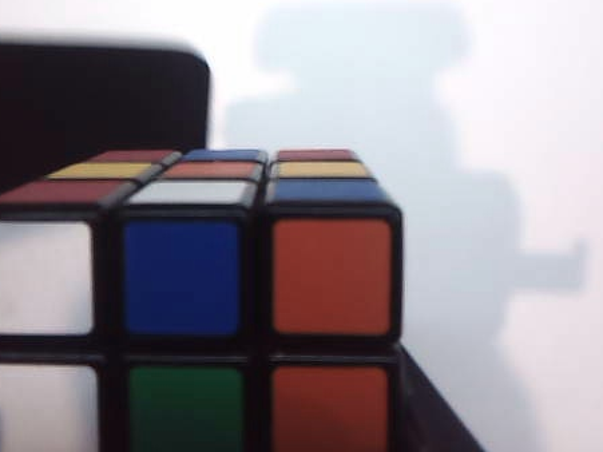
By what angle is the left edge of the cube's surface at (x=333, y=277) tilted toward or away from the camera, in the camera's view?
4 degrees toward

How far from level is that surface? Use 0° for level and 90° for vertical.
8 degrees

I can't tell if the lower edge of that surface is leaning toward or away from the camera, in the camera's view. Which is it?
away

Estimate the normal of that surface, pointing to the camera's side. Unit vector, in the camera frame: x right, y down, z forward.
x=0.01, y=0.24, z=-0.97

